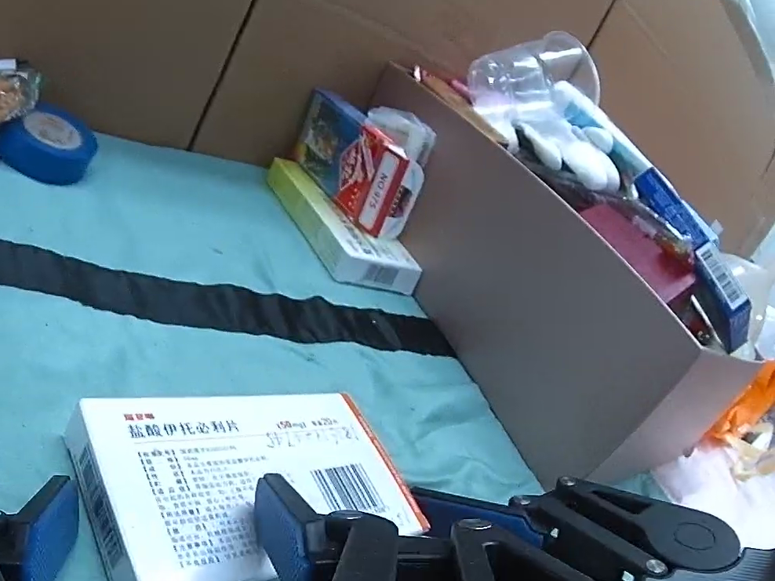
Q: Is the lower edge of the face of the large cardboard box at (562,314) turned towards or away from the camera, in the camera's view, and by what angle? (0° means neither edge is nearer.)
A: 1 degree towards the camera
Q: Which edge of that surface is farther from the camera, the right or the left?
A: the left edge
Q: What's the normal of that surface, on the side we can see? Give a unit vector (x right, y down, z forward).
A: x=-0.74, y=-0.03, z=-0.68
